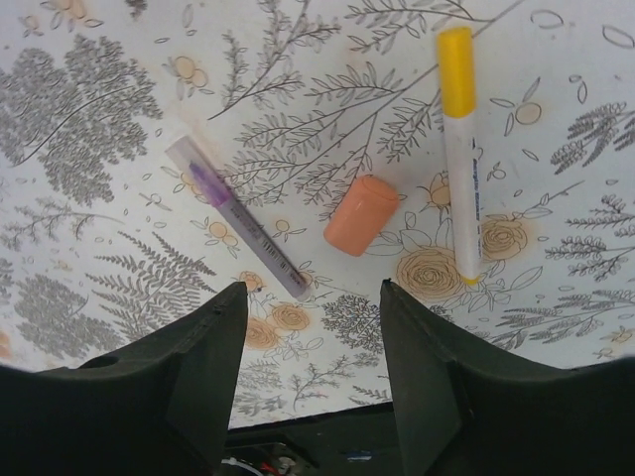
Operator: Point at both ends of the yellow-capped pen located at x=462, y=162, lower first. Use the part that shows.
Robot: x=469, y=284 and x=454, y=28
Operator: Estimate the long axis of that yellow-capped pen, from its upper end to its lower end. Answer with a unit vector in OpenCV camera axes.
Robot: [0.26, 0.80, 0.54]
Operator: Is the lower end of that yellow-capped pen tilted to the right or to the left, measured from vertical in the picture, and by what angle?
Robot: 4° to the right.
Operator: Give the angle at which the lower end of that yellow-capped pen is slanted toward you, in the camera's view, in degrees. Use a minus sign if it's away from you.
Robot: -29
